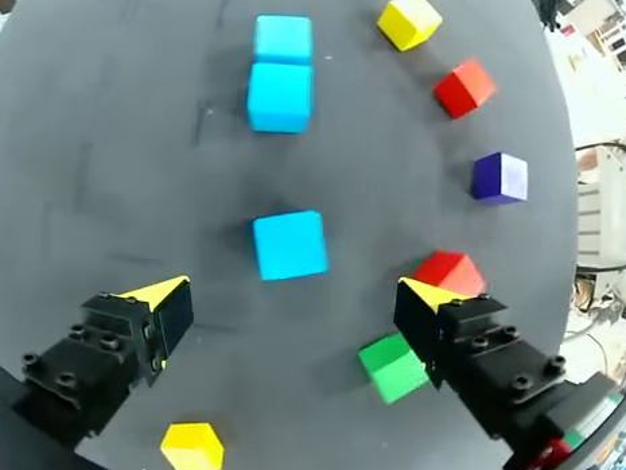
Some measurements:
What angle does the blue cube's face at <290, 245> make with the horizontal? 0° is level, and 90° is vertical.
3 deg
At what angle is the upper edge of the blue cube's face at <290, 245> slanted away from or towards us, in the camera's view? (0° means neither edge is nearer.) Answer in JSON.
{"direction": "towards", "degrees": 4}
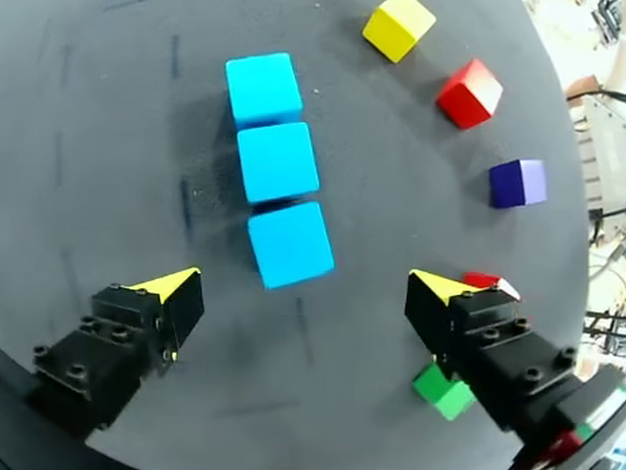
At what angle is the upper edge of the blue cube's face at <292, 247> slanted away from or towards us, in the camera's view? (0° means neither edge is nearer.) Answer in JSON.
{"direction": "towards", "degrees": 5}
